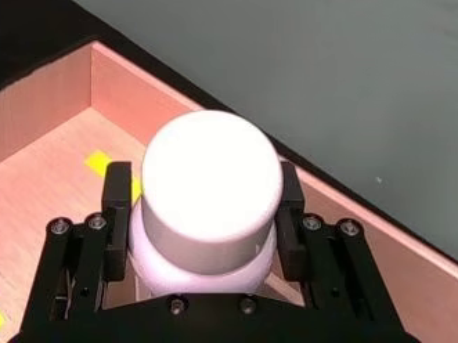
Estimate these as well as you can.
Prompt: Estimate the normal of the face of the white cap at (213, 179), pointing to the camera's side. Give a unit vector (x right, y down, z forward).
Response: x=0.08, y=-0.56, z=-0.82

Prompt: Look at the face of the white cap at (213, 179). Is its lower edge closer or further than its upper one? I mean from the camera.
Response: closer

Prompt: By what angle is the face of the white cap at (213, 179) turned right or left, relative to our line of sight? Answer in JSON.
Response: {"direction": "right", "degrees": 4}

